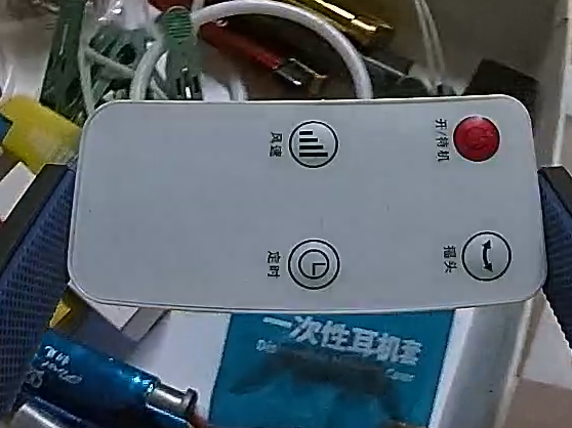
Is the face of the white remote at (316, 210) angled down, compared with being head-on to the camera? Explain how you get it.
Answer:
Normal (right, down, forward): (-0.04, -0.19, -0.98)
Result: no
